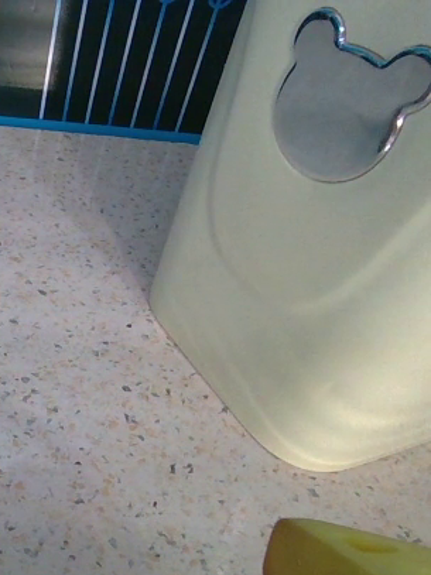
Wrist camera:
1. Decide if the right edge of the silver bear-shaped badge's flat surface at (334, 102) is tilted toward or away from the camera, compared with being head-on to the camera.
Toward the camera.
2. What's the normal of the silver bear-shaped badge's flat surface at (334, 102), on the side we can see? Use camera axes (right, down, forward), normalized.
x=-0.75, y=0.16, z=-0.64
